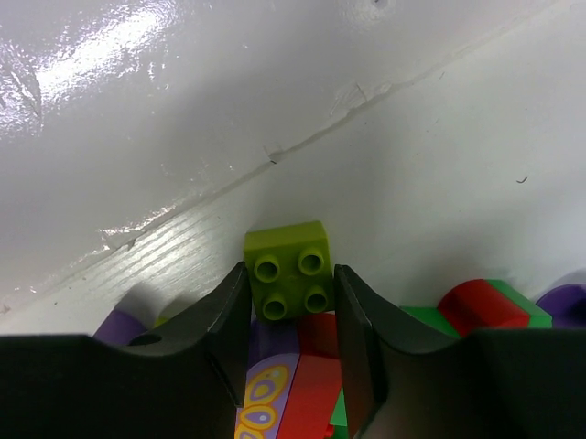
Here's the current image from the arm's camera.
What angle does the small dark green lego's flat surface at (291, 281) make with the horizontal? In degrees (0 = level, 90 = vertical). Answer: 7°
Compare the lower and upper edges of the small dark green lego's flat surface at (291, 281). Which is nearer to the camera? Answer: The upper edge
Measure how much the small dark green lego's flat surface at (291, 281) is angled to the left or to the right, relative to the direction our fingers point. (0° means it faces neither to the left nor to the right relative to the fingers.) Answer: To the right by 5°
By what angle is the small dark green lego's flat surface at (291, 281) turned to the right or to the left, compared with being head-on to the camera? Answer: To the right by 4°
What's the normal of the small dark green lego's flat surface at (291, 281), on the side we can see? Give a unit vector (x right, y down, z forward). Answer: (0.07, 0.22, -0.97)
